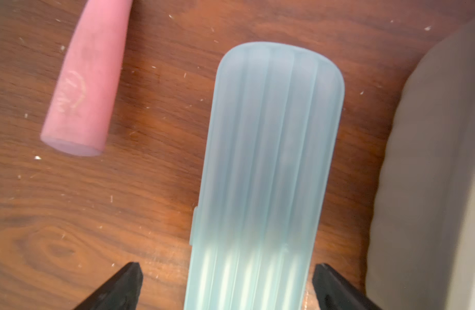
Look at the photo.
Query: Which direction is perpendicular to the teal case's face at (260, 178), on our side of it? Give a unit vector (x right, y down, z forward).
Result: (0.06, 0.01, -1.00)
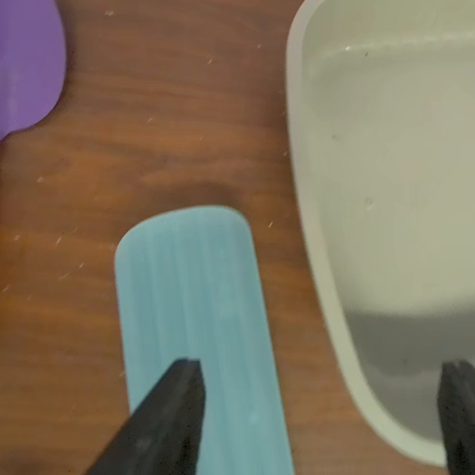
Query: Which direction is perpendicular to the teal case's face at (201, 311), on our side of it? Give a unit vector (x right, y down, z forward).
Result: (0.07, -0.01, -1.00)
